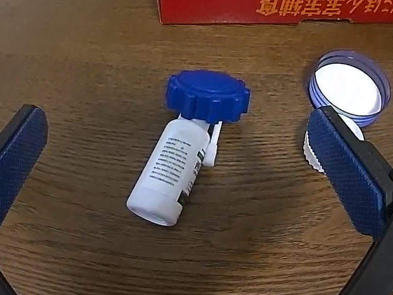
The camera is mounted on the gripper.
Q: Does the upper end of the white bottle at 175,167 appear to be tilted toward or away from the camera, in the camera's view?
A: away
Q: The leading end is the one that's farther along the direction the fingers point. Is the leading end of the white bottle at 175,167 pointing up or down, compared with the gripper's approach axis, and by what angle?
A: up by 23°
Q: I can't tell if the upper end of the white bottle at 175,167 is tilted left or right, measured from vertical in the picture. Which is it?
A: right
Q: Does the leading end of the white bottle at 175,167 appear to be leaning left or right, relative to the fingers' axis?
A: right
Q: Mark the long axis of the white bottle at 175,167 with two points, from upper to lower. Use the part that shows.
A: 202,113 and 147,220
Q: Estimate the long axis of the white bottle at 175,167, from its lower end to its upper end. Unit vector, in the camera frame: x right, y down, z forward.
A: x=0.37, y=-0.81, z=0.45
